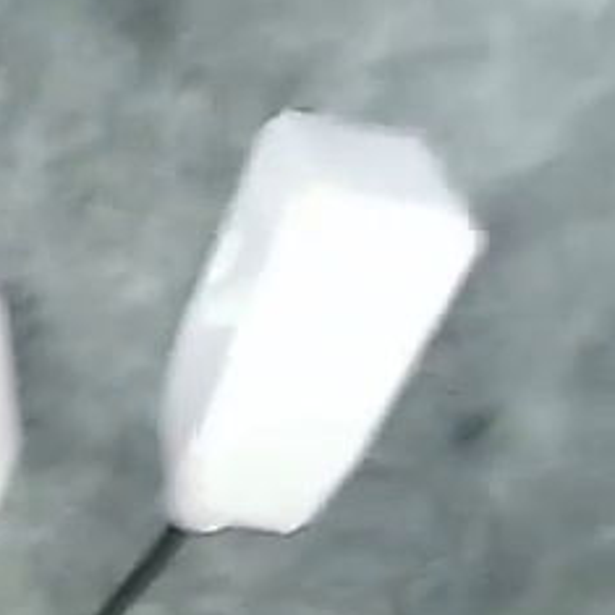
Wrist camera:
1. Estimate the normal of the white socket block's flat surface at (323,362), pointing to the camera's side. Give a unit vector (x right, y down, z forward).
x=0.13, y=0.47, z=-0.87
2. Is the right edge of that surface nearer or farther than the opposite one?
farther
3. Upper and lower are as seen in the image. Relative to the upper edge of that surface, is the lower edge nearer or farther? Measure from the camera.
farther
